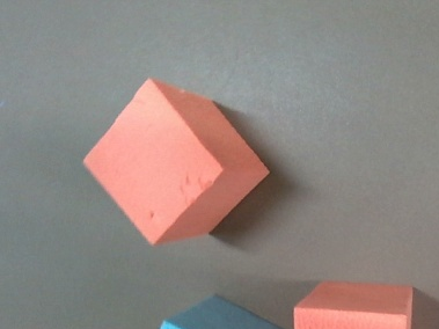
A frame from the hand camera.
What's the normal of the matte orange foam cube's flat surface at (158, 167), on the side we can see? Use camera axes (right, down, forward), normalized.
[-0.48, -0.01, -0.88]
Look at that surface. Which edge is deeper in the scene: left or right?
left
